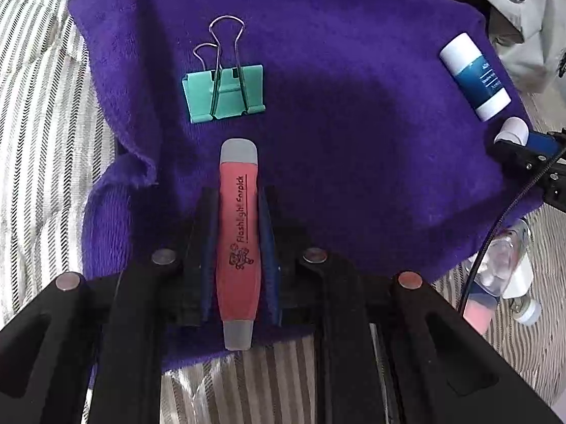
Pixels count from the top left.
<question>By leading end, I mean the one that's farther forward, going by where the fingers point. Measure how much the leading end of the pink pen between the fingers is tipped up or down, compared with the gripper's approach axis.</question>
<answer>up by 45 deg</answer>
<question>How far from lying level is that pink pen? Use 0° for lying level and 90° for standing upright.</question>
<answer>2 deg</answer>
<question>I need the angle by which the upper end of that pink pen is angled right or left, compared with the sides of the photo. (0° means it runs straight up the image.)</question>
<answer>0 deg</answer>
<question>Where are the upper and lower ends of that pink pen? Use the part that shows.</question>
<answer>x=237, y=138 and x=237, y=350</answer>
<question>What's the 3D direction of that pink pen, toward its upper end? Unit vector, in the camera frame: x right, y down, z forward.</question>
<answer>x=-0.05, y=-0.98, z=0.20</answer>
